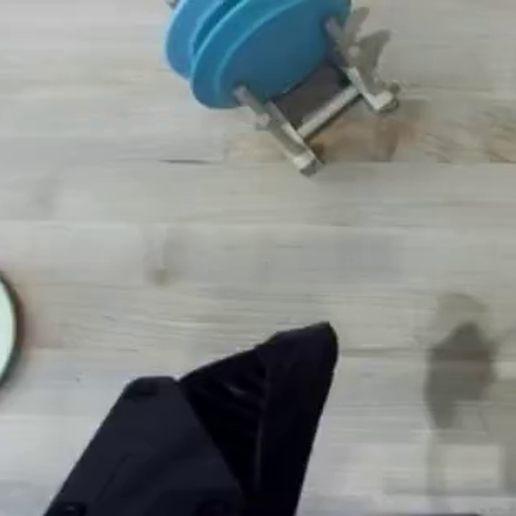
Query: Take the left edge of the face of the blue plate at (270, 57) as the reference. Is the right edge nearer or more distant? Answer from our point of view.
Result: more distant
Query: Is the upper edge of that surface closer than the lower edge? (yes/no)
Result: yes
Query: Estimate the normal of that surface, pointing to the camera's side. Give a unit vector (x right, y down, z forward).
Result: [0.57, 0.79, -0.22]
